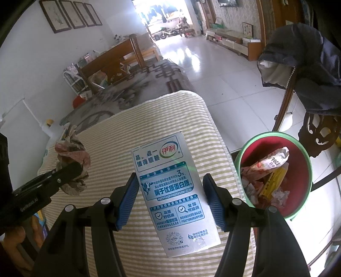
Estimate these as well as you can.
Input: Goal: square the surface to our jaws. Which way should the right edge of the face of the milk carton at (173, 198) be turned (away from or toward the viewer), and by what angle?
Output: turn it away from the viewer by 9°
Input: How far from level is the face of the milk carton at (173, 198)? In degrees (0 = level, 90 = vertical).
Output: 20°
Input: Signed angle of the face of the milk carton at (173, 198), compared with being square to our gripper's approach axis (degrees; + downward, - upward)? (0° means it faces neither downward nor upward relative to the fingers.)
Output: -30
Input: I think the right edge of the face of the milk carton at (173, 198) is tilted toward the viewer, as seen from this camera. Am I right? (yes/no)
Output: yes
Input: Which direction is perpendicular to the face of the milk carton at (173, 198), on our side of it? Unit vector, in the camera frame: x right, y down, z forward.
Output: x=-0.16, y=-0.30, z=-0.94
